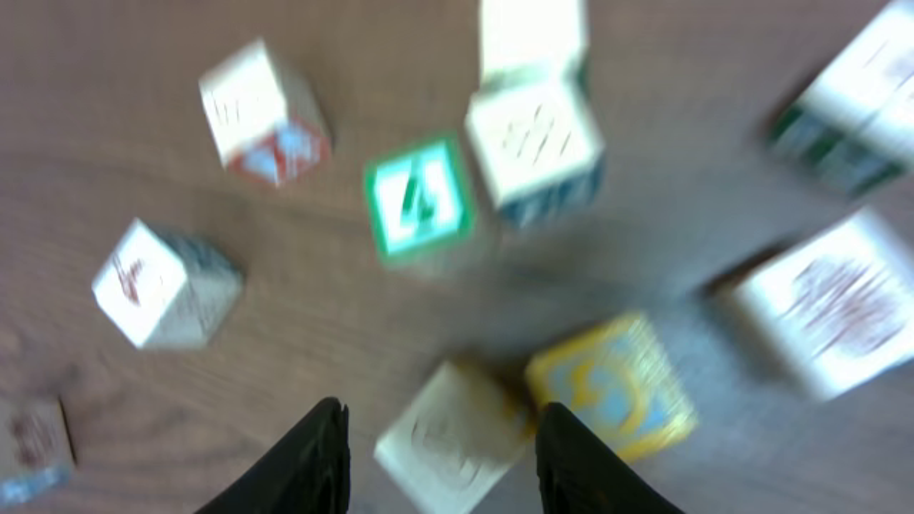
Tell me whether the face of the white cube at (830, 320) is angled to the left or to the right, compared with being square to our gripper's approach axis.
To the left.

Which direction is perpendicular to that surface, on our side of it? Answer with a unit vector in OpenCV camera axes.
[-0.30, -0.11, -0.95]

